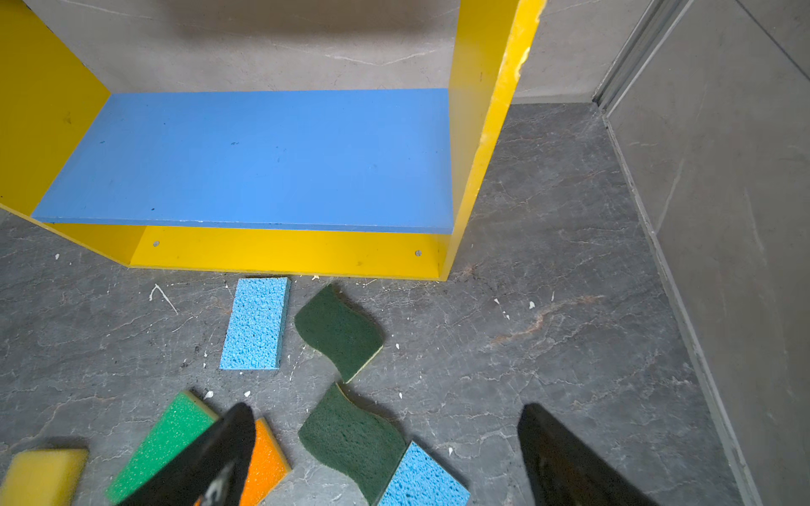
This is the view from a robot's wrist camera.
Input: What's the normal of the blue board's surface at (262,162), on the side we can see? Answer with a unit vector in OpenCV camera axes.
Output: (-0.01, -0.43, -0.90)
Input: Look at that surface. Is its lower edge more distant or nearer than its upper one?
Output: nearer
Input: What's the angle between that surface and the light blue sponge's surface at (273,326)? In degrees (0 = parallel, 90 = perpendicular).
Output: 2°
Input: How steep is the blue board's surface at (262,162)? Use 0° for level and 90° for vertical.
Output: 0°
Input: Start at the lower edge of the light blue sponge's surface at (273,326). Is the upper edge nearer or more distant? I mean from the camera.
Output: more distant
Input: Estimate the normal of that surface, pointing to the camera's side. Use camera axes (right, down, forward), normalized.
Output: (-0.03, -0.41, -0.91)
